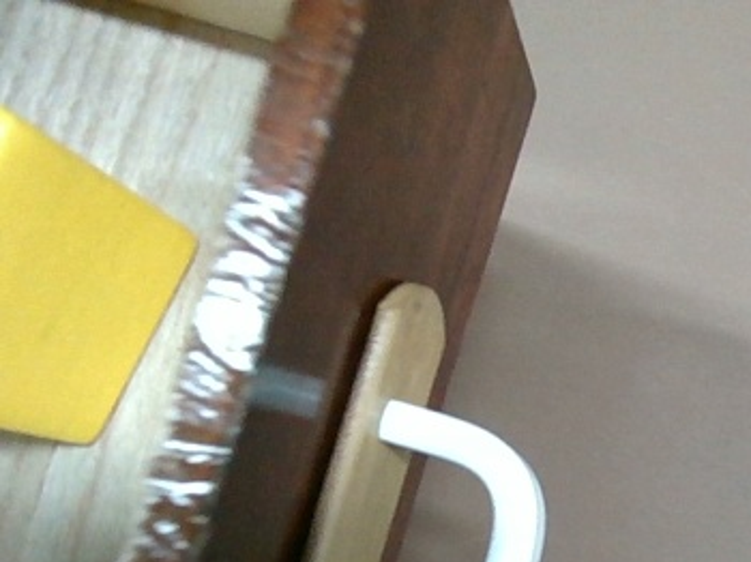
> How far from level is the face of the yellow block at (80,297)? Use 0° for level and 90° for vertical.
86°
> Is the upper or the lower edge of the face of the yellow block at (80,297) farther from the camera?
The lower edge
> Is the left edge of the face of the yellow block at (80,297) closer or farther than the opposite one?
Closer
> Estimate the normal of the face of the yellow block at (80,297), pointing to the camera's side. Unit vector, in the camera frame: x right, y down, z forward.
[0.81, 0.28, -0.51]
